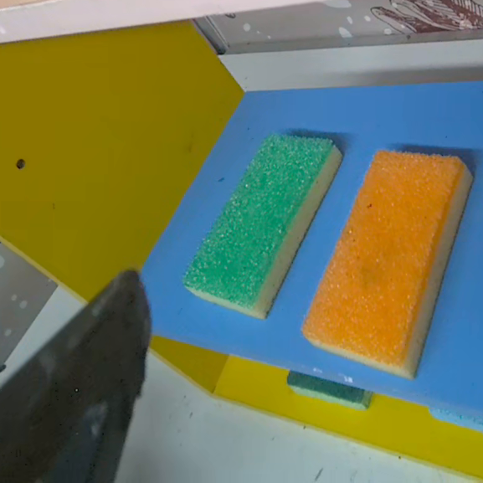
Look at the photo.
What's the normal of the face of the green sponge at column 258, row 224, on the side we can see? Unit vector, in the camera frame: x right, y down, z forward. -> x=-0.56, y=-0.49, z=-0.67
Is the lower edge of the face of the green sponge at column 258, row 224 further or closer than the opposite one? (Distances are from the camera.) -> closer
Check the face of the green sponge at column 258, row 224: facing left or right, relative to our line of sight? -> left
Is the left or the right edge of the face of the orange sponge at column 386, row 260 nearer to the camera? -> right
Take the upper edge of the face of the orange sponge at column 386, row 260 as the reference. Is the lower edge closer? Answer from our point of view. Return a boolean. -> true
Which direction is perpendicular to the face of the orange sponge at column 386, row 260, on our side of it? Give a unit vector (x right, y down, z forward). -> x=-0.56, y=-0.50, z=-0.65
